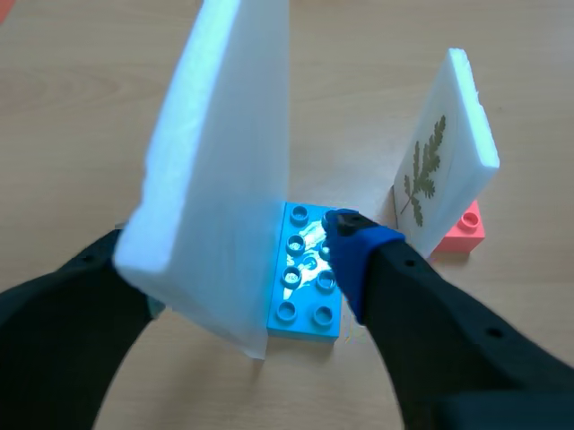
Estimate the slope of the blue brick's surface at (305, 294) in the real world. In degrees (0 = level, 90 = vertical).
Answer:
0 degrees
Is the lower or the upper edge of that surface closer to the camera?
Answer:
lower
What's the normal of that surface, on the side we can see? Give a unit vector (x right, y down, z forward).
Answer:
x=-0.04, y=-0.45, z=-0.89
